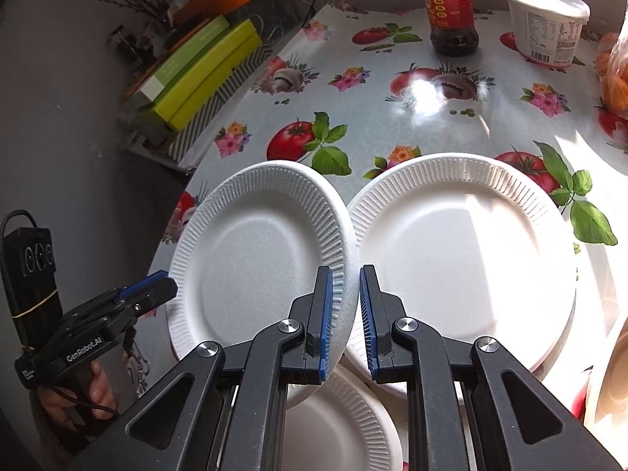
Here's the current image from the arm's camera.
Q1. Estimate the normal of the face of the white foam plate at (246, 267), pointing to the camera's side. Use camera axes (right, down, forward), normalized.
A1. [-0.50, -0.29, -0.82]

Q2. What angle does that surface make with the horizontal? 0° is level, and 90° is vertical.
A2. 6 degrees.

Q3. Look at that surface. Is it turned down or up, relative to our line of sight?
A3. Up.

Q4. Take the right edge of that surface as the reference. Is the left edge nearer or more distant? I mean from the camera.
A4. More distant.

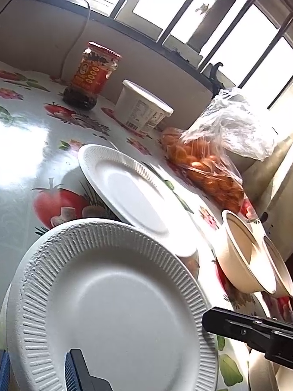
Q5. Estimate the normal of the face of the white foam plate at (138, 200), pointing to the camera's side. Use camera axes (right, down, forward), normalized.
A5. [0.65, -0.66, -0.37]

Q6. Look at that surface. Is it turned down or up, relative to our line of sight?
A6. Up.

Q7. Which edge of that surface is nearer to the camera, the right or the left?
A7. The left edge.

